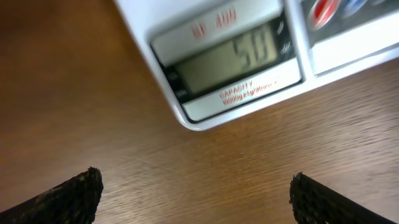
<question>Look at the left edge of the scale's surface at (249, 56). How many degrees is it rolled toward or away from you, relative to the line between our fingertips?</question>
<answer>away by 1°</answer>
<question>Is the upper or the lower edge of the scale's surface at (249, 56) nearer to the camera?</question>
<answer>upper</answer>
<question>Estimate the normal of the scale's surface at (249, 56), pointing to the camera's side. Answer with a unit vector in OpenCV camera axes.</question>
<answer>[-0.02, 0.40, -0.91]</answer>
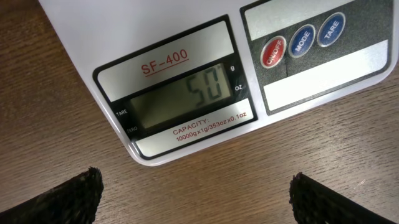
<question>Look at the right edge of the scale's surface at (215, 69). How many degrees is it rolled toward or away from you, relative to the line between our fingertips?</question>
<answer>away by 5°</answer>
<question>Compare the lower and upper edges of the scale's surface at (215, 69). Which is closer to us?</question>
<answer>upper</answer>
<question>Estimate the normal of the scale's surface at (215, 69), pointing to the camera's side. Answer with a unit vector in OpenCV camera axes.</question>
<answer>[0.08, 0.38, -0.92]</answer>
